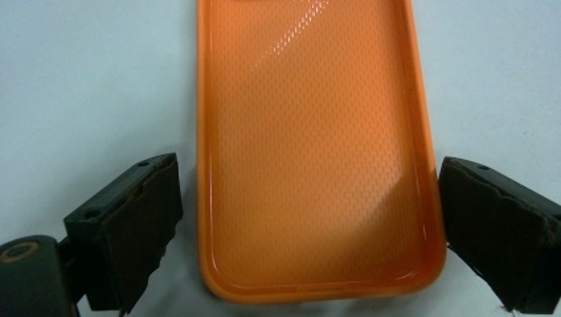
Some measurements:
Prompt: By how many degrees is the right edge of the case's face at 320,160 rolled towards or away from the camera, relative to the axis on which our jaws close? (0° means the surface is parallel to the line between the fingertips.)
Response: 0°

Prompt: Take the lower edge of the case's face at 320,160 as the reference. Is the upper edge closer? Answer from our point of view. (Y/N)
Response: N

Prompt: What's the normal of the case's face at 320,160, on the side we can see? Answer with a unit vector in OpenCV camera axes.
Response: [0.01, -0.18, -0.98]

